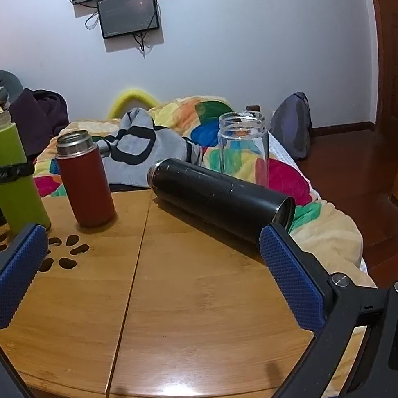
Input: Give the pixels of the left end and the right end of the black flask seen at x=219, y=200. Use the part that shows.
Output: x=148, y=171 and x=289, y=228
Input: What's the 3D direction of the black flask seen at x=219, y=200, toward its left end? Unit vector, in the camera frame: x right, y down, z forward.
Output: [-0.71, -0.31, 0.63]
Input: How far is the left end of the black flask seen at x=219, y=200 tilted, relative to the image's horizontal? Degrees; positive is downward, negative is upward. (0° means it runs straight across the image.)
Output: -22
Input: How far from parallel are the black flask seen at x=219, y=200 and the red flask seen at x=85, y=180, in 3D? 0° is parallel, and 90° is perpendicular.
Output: 89 degrees
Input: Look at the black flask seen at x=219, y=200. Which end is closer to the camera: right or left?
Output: the right end
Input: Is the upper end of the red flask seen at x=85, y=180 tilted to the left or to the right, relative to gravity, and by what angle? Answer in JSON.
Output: {"direction": "left", "degrees": 1}
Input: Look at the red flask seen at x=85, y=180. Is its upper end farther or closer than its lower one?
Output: closer
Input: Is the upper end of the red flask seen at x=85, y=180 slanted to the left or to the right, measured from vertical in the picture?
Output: left
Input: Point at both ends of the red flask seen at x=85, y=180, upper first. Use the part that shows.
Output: x=71, y=131 and x=100, y=228
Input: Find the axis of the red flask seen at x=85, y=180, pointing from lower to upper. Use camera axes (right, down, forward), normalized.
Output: [-0.09, -0.86, -0.51]
